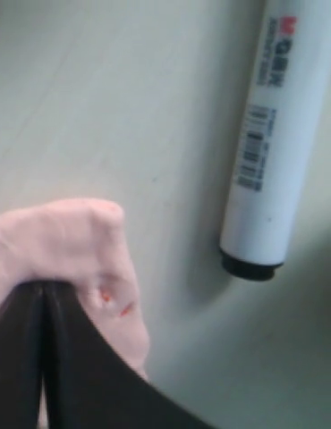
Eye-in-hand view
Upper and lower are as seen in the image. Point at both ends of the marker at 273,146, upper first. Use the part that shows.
300,0 and 249,279
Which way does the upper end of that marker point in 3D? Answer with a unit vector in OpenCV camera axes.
(0.10, -0.93, -0.36)
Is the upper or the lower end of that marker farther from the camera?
The lower end.
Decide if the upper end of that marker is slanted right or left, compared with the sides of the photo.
Right.
